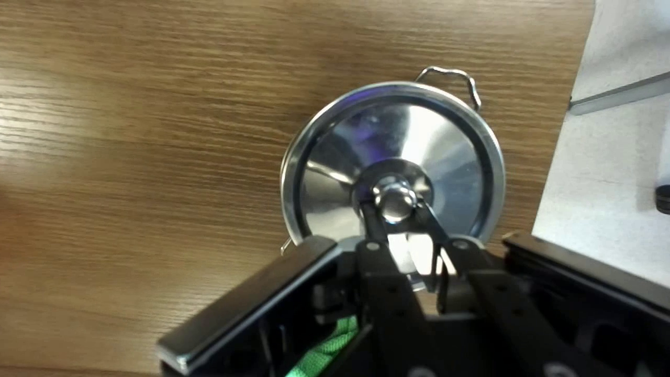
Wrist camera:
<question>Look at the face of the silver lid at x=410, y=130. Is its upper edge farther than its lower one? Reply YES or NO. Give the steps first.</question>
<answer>Normal (right, down, forward): (-0.03, 0.34, -0.94)
Result: NO</answer>
